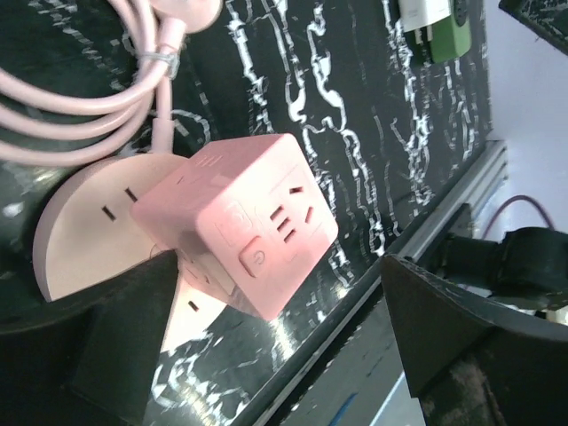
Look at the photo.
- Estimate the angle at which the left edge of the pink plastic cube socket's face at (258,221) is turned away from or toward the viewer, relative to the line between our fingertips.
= 42° toward the viewer
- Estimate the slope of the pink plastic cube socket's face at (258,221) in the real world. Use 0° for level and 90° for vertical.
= 3°
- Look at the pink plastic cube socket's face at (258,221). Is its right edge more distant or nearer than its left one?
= more distant
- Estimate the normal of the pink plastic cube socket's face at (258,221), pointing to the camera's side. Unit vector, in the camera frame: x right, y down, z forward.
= x=0.67, y=0.03, z=-0.74
